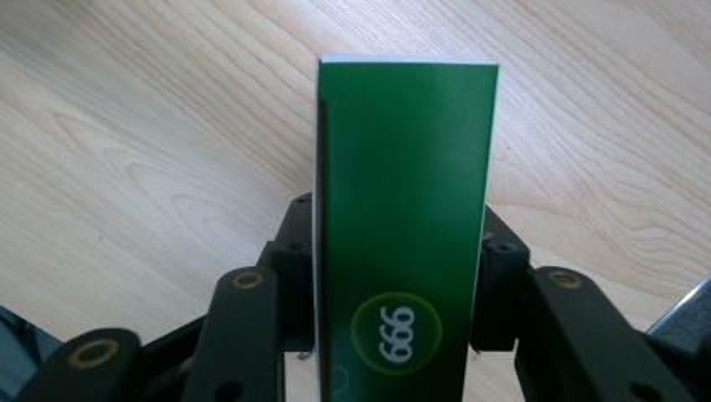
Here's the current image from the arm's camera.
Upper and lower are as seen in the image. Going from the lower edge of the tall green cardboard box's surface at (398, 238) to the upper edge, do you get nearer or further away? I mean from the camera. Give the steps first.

Normal (right, down, forward): x=0.03, y=0.29, z=-0.96
Result: nearer

